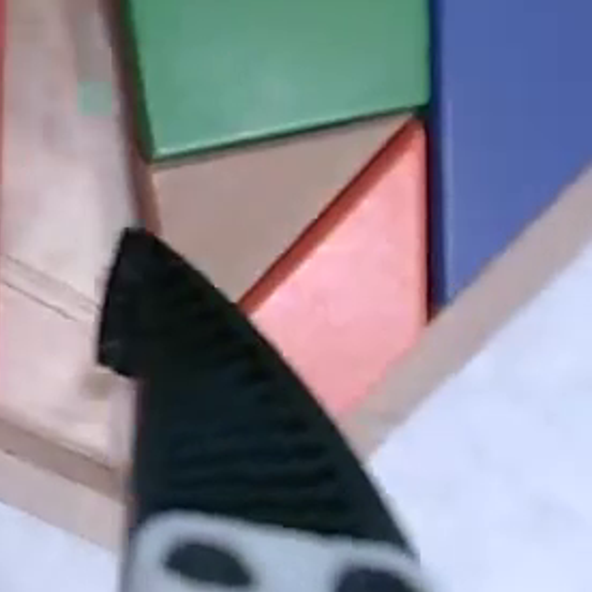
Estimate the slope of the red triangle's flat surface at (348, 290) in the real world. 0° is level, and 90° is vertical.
0 degrees

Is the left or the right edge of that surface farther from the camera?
the right edge

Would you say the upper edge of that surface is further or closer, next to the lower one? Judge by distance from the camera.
closer

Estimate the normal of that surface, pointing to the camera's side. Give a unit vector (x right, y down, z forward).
(0.30, 0.52, -0.80)

